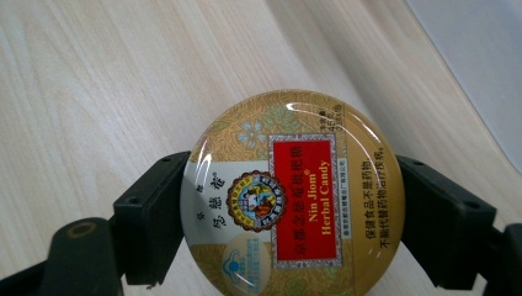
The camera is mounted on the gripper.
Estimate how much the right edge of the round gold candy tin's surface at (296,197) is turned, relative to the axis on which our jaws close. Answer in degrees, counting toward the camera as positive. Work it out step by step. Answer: Normal (right, down, forward): x=0.03, y=-0.11, z=-0.99
Line between the fingertips: x=1.00, y=0.01, z=0.01
Result: -1
